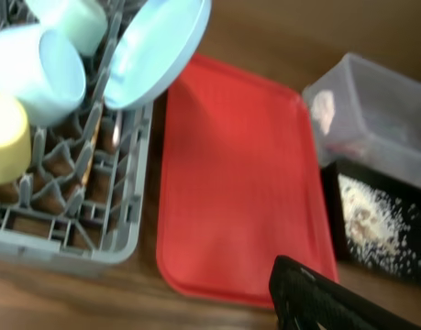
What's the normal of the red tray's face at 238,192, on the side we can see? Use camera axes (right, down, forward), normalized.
(0.53, -0.38, -0.76)
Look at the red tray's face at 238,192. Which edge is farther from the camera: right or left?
Right.
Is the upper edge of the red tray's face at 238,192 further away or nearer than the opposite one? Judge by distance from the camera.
Further away.
